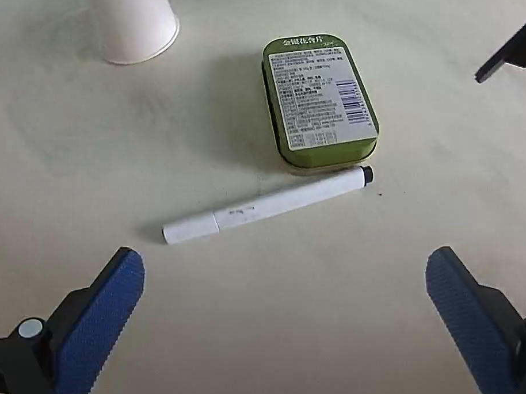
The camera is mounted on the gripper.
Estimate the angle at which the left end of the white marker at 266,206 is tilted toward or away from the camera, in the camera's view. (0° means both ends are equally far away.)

4 degrees toward

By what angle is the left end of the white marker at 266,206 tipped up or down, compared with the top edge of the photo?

17 degrees down

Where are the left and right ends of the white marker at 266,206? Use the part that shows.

160,237 and 372,172

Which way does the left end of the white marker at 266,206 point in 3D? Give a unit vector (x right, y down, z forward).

[-0.96, 0.29, -0.06]

